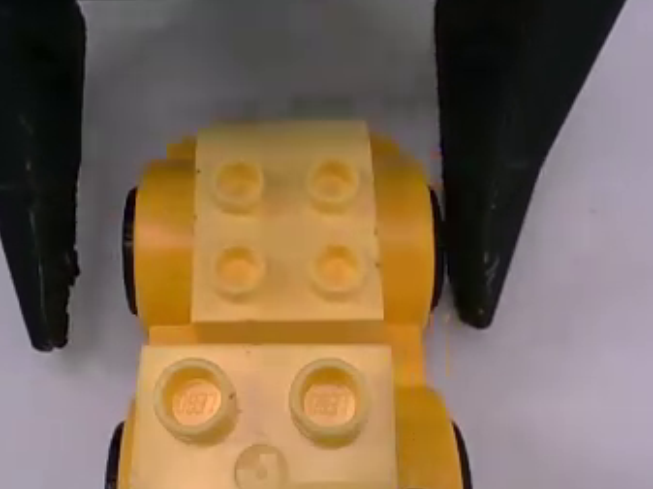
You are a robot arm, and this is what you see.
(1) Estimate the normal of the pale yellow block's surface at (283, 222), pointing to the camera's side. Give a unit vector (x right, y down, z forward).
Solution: x=0.10, y=-0.43, z=-0.90
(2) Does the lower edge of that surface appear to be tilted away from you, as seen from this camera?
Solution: no
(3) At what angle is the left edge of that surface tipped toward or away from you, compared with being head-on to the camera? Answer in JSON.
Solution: {"direction": "toward", "degrees": 3}
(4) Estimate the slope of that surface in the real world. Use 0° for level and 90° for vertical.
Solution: 2°
